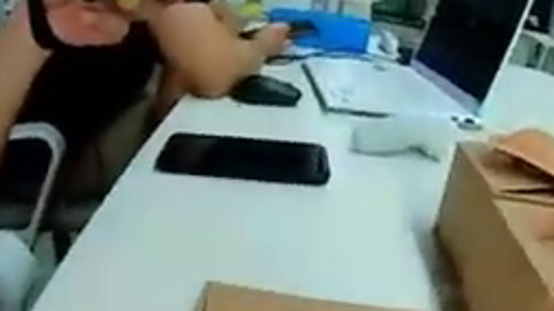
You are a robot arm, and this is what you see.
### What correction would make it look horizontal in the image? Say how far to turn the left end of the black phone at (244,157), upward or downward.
turn it 6° downward

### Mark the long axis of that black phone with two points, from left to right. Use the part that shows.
(158,150) and (330,166)

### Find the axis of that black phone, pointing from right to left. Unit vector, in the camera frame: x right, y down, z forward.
[-0.99, -0.10, 0.04]

